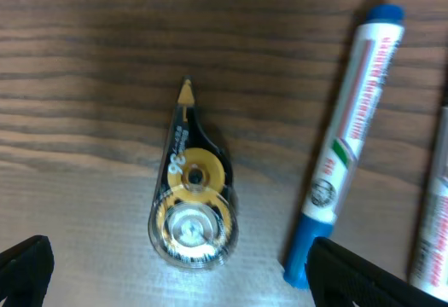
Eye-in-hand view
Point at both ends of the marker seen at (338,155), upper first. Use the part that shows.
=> (394,4) and (290,284)
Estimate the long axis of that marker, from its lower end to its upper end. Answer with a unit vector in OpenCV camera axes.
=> x=0.27, y=-0.95, z=-0.16
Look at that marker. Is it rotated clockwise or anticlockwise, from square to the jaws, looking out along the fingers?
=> clockwise
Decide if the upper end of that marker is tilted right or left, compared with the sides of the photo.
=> right
